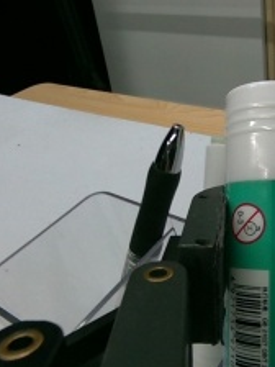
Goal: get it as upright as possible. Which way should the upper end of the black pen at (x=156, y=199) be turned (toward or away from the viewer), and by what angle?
turn it 5 deg toward the viewer

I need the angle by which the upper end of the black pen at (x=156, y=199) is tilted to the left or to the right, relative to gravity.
31 deg right

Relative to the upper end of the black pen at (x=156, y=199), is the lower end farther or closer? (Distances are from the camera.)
farther

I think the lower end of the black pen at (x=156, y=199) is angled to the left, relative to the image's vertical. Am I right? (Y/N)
Y

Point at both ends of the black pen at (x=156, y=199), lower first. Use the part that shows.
(x=131, y=276) and (x=180, y=125)

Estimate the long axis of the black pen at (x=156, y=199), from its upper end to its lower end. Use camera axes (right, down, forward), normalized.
(-0.26, 0.87, 0.43)

